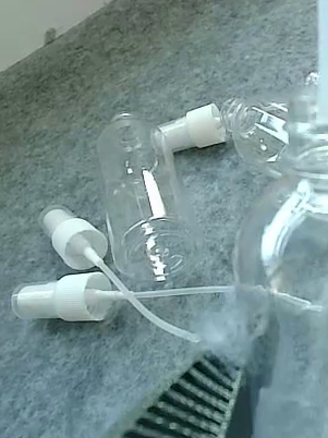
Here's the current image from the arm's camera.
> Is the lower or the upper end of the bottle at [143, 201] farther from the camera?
Upper.
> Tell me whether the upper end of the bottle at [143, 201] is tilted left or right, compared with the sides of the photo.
Left.
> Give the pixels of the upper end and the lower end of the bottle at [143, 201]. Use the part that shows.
[125, 113] and [160, 284]
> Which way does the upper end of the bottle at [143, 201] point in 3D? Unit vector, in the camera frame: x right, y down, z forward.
x=-0.15, y=-0.68, z=0.72
